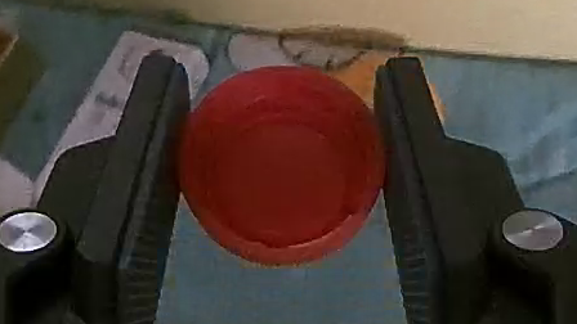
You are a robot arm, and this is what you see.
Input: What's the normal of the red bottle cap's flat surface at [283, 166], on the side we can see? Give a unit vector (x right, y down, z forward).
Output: [-0.03, -0.20, -0.98]
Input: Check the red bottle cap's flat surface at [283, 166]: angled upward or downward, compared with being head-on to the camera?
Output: up
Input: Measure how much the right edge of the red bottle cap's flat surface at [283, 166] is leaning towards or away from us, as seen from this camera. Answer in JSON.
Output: {"direction": "towards", "degrees": 2}
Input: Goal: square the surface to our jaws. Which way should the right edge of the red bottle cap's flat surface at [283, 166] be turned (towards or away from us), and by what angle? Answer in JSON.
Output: {"turn": "away", "degrees": 2}
